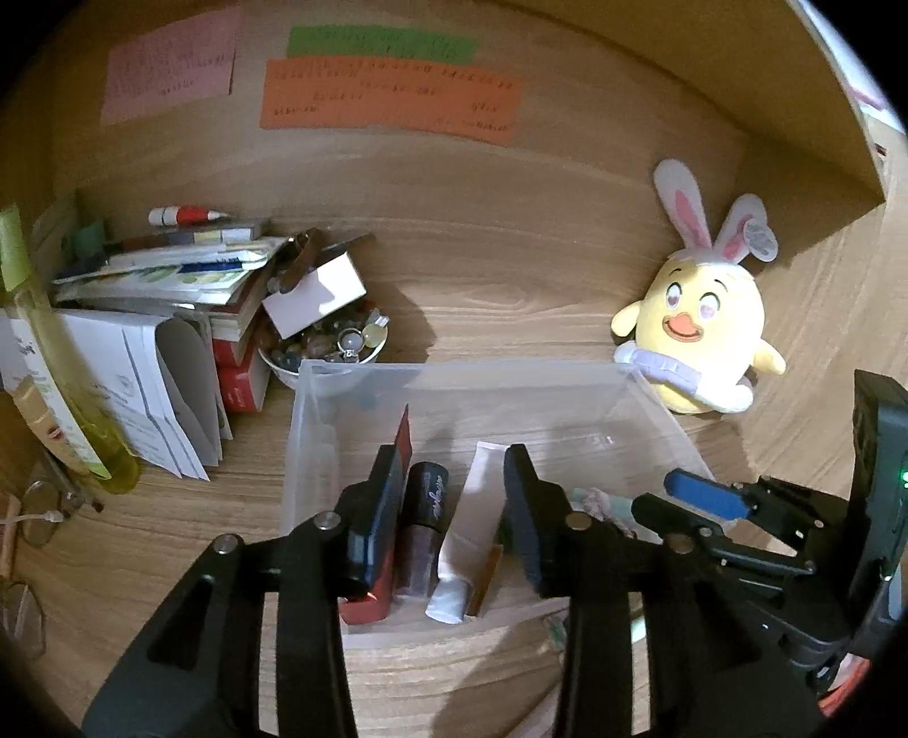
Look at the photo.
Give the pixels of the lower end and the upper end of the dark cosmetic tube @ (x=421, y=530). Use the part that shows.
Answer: (x=410, y=597) and (x=431, y=462)
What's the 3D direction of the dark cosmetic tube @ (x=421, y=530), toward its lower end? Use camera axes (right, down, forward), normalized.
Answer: (-0.10, 0.74, -0.67)
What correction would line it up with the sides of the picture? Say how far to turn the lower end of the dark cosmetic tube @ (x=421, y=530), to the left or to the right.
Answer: turn it 9 degrees right
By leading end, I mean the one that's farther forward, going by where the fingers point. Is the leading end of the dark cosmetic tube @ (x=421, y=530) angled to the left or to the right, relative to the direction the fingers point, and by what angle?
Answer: 7 degrees right
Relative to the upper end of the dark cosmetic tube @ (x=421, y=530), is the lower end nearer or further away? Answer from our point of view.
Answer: nearer
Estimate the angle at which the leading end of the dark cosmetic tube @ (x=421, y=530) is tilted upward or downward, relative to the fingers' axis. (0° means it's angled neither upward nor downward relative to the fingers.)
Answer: 32 degrees up
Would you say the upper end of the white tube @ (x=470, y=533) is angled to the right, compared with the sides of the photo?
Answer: yes
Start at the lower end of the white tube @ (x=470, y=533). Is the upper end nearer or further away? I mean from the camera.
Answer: further away
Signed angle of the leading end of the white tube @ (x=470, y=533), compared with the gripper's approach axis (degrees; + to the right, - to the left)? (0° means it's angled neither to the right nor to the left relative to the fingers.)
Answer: 16
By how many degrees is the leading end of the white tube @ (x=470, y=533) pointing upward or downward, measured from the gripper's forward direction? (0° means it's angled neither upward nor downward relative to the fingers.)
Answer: 13 degrees up
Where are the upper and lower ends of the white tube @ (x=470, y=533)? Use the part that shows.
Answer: (x=495, y=443) and (x=442, y=622)
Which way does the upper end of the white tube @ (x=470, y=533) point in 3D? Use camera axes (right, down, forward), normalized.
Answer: (0.26, -0.46, 0.85)
